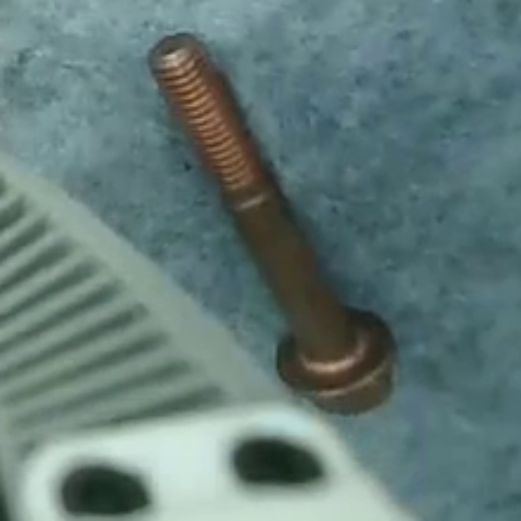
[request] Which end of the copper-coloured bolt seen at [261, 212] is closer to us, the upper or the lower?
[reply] Upper.
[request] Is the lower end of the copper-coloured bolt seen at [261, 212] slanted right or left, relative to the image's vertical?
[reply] Right.
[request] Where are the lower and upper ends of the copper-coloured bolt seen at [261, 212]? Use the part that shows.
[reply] [366, 410] and [167, 37]
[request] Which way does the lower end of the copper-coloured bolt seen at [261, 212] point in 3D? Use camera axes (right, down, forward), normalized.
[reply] (0.37, 0.75, 0.55)
